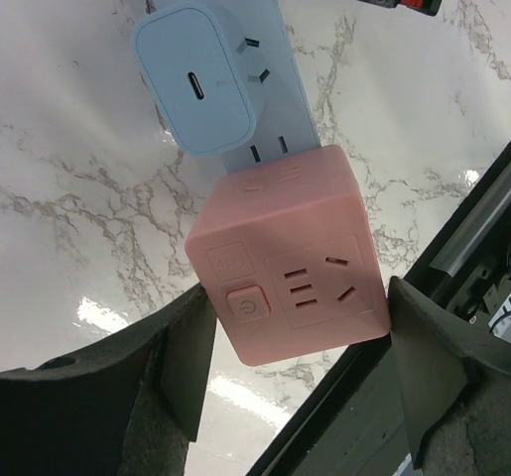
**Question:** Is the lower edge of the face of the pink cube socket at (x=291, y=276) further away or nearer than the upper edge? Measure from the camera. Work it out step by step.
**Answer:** Normal (right, down, forward): (-0.05, 0.36, -0.93)
Result: Further away.

